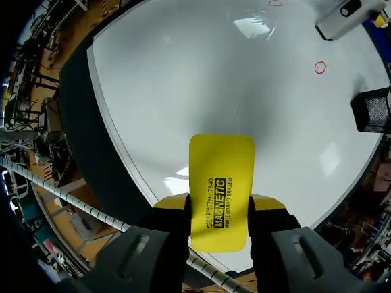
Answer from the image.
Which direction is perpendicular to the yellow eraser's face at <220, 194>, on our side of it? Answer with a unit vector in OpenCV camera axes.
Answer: (-0.13, 0.03, -0.99)
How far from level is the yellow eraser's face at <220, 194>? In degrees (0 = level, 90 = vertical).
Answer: 5°
